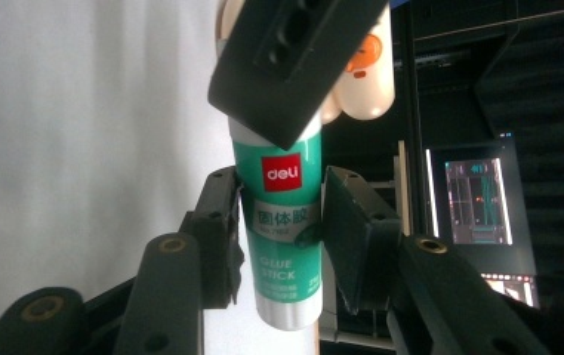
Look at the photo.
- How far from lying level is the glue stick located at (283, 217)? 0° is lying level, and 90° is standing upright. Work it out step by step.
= Ends: upper (273, 114); lower (293, 329)
Axis, lower to upper (right, down, forward): (-0.08, -0.91, -0.40)
Up: (0.94, -0.06, -0.34)
Result: 7°
